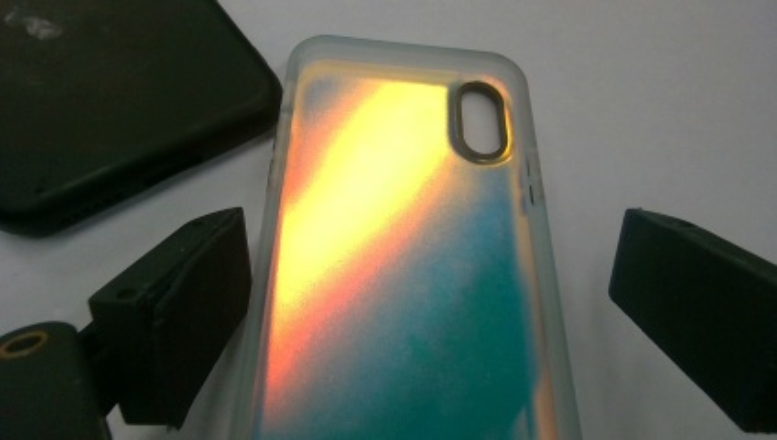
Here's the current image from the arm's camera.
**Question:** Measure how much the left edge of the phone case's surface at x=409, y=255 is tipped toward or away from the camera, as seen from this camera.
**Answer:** 11° toward

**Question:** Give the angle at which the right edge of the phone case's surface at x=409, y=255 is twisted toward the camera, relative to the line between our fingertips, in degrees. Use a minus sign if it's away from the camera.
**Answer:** -8

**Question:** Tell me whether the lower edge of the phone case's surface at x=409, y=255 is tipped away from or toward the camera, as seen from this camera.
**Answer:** Toward

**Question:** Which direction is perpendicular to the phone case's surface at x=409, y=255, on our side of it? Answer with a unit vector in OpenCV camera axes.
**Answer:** (0.14, -0.41, -0.90)

